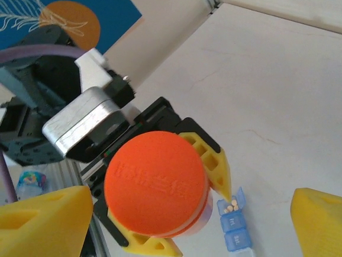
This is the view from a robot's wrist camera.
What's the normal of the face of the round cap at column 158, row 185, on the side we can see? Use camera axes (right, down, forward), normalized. [-0.08, -0.34, -0.94]
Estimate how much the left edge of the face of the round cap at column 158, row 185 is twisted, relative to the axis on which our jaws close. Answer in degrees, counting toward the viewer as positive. -1
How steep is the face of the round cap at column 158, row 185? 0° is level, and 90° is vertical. 28°
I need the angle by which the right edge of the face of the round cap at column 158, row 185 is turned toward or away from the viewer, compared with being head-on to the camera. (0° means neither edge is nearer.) toward by 8°
